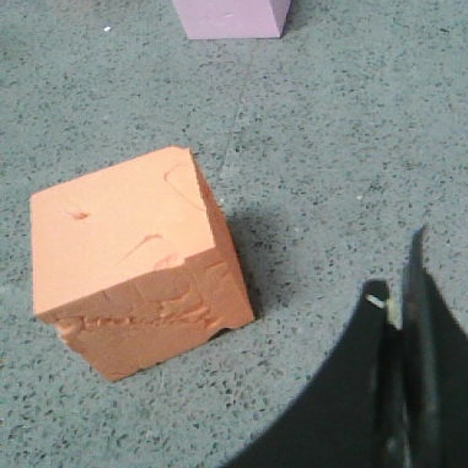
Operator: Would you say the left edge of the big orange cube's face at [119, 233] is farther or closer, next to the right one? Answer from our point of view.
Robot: farther
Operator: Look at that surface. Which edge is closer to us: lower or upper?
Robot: lower
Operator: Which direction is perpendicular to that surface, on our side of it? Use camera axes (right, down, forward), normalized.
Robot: [-0.26, -0.57, -0.78]
